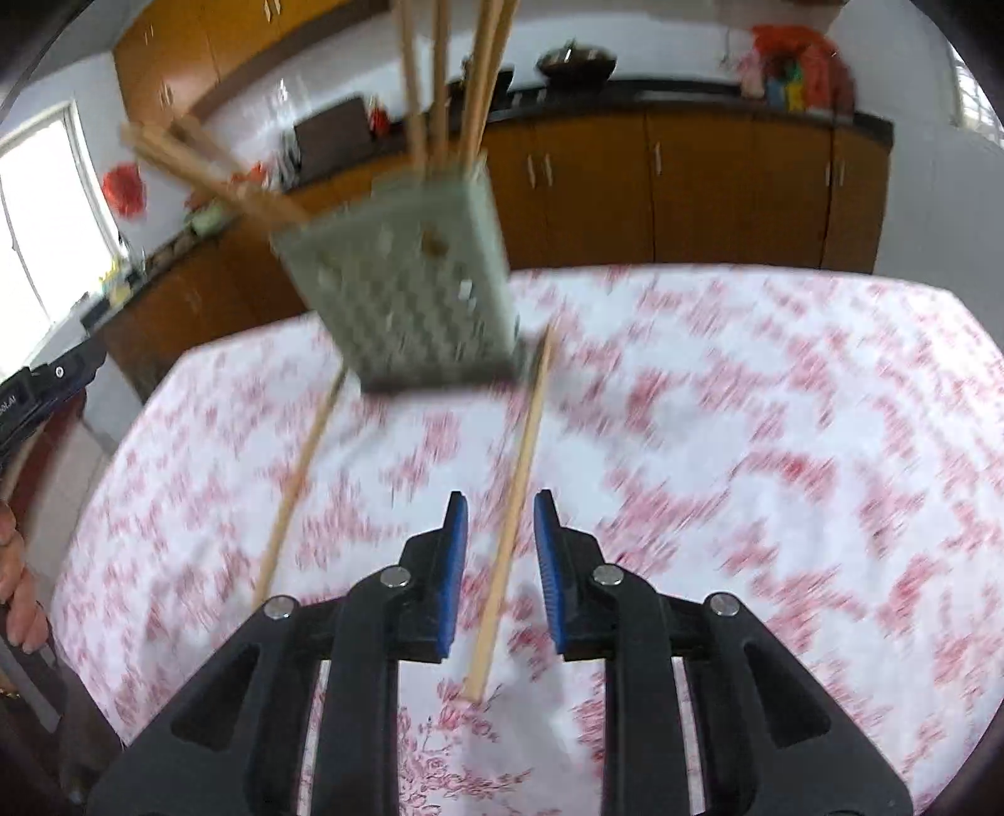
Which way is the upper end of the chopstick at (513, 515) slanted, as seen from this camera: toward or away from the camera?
Away

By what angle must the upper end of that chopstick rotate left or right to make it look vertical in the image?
Turn it 12 deg left

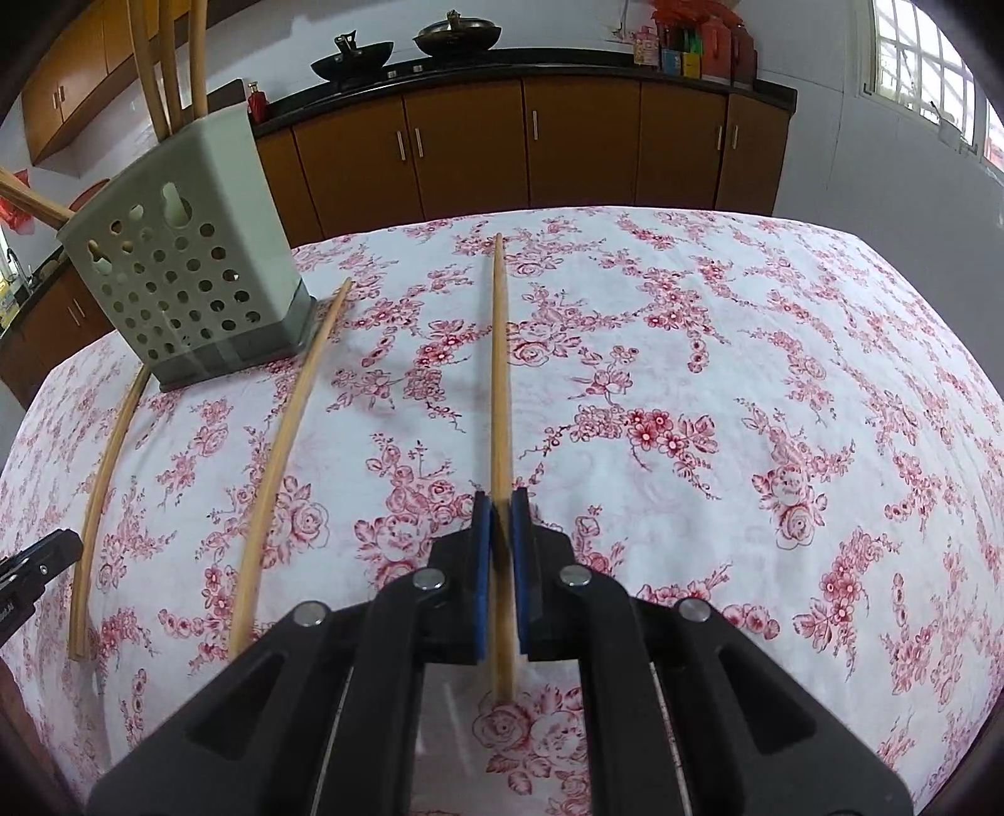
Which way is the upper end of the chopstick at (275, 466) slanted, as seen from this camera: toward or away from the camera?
Away

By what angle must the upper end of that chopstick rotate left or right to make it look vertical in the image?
Turn it 16 deg left

